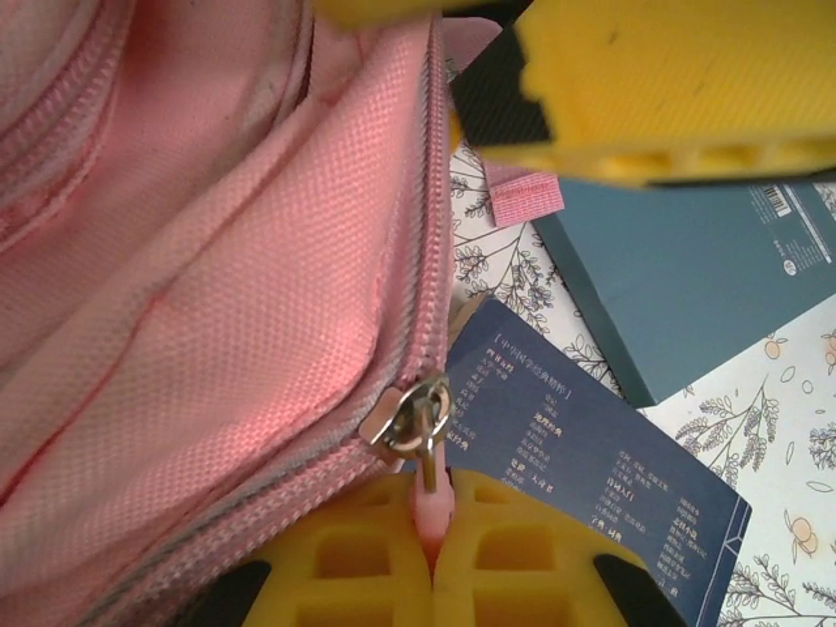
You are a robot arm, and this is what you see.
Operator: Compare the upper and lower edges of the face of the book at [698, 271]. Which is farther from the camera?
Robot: Upper.
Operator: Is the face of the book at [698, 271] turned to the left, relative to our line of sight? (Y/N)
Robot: N
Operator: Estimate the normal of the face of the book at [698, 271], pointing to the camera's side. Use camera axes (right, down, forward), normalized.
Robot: [0.28, -0.31, -0.91]
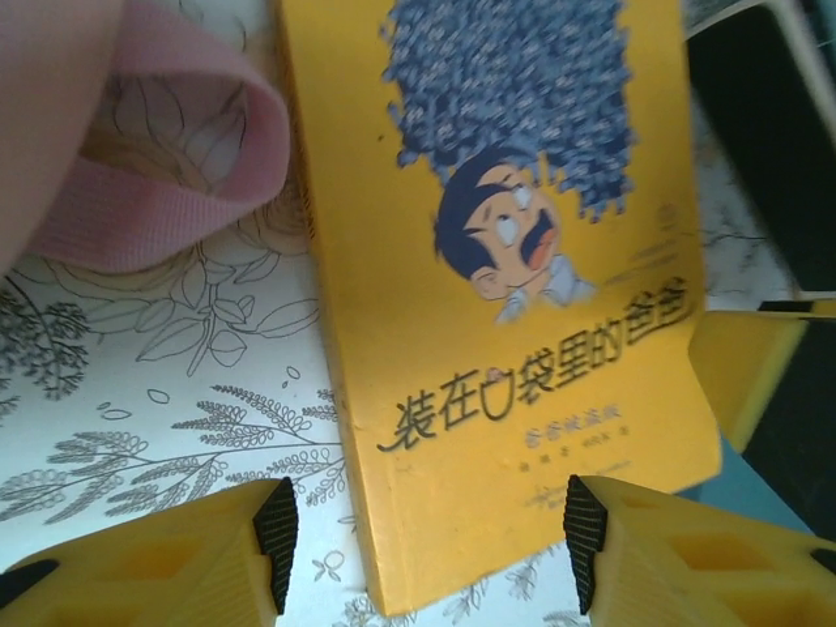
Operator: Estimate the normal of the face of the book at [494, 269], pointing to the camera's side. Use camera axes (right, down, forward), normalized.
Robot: [0.41, 0.06, -0.91]
